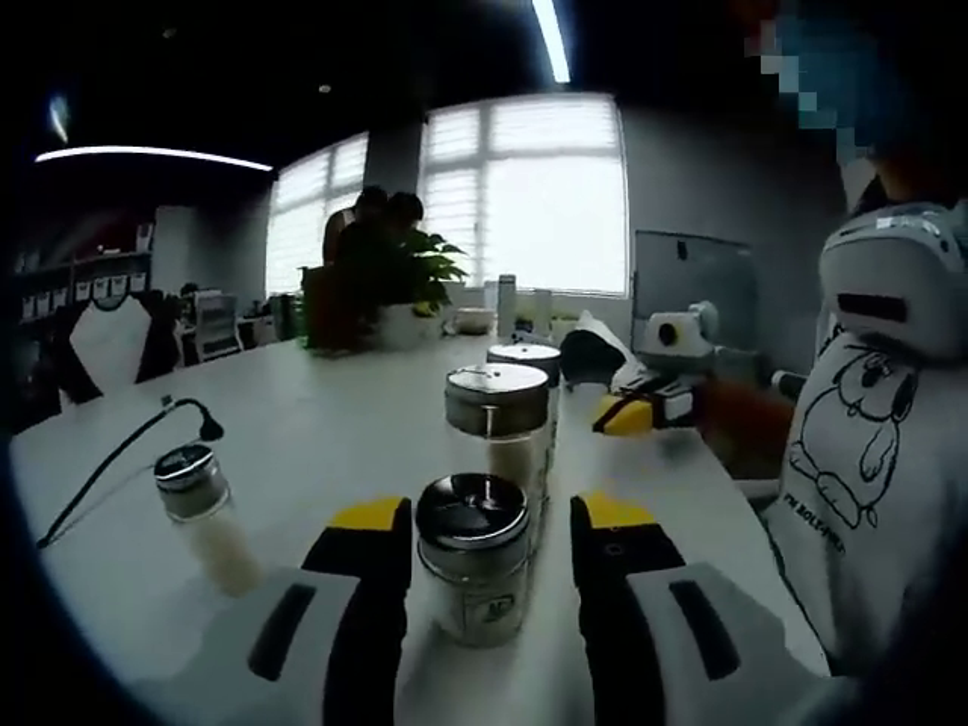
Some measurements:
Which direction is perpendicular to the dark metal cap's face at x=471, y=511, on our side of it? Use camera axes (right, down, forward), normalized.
(0.07, -0.96, -0.27)
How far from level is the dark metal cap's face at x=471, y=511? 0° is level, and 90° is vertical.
5°
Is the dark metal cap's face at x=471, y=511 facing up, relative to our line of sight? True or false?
true
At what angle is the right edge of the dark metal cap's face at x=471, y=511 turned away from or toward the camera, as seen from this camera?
away from the camera by 4°
